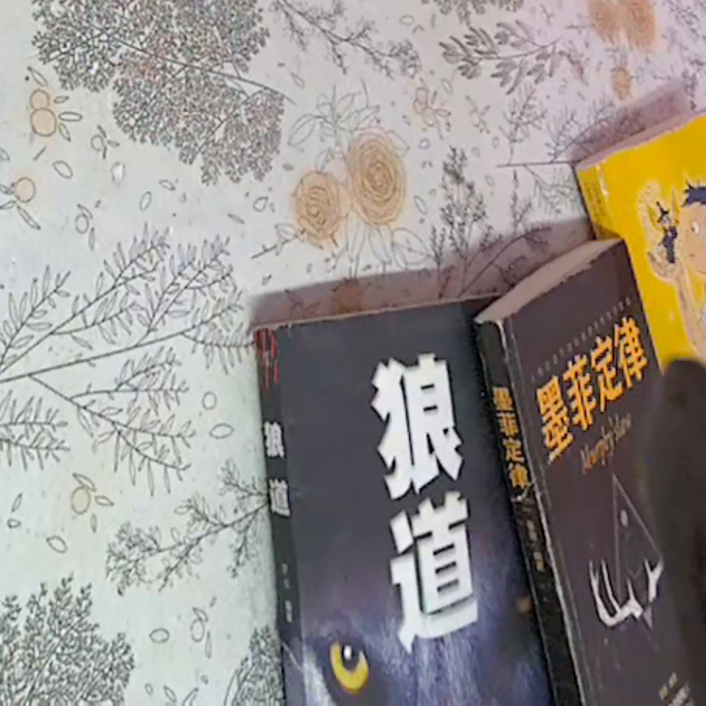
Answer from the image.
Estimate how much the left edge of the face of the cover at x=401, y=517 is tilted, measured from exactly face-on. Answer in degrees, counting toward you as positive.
46
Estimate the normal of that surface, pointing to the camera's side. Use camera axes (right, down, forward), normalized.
(0.69, 0.01, -0.73)
